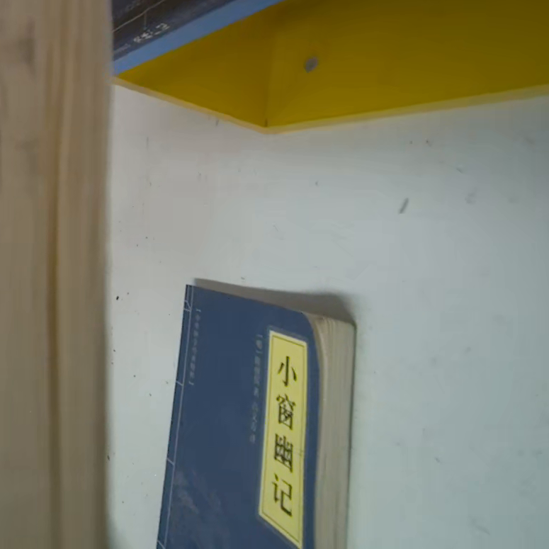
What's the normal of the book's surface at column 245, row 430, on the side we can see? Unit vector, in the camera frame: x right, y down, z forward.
[-0.74, -0.12, -0.66]

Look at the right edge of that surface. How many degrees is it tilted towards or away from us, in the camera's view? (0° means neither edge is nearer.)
towards us by 51 degrees

